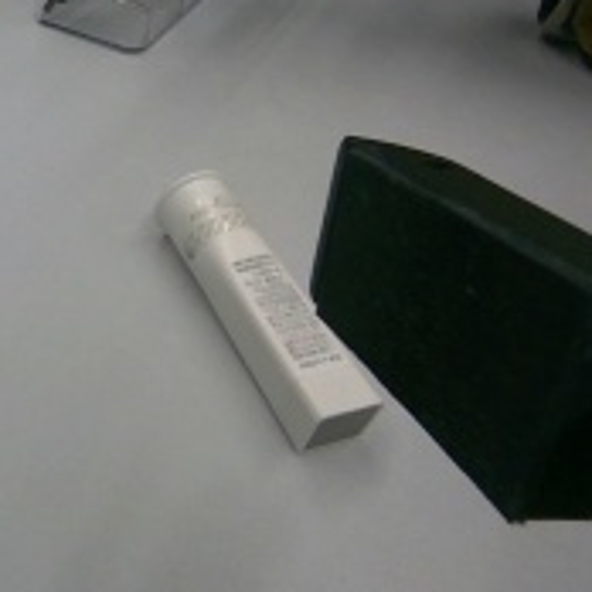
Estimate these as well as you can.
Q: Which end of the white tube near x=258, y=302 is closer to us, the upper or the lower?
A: lower
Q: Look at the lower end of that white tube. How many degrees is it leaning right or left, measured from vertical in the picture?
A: right by 32°
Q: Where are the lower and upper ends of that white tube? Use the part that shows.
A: x=344, y=439 and x=180, y=180
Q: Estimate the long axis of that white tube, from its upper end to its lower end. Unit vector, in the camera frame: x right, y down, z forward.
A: [0.48, 0.77, -0.43]
